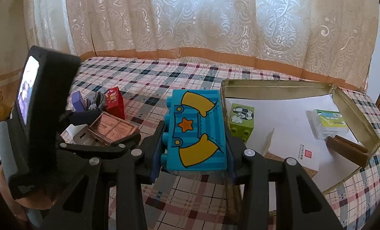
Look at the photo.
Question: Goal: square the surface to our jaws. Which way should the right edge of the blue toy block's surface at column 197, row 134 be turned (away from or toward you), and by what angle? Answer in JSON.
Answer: {"turn": "none", "degrees": 0}

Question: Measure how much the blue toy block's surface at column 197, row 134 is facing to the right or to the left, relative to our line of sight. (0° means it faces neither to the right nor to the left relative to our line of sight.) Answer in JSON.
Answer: {"direction": "right", "degrees": 3}

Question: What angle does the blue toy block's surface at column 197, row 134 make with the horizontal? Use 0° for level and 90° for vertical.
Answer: 17°.

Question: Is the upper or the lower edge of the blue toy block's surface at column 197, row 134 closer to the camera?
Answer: Lower.

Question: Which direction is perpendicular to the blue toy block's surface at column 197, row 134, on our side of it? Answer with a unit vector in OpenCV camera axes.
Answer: [0.00, -0.47, -0.88]

